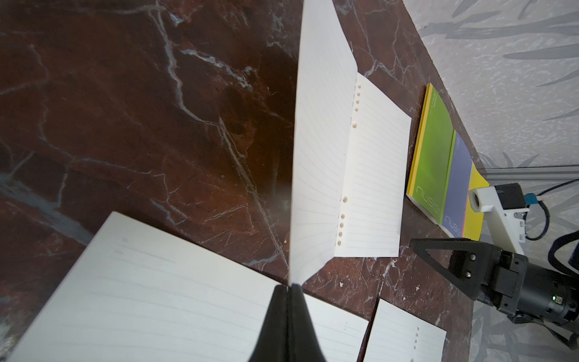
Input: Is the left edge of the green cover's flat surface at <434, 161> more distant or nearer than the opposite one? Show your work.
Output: Normal (right, down, forward): [0.60, 0.00, -0.80]
Result: Nearer.
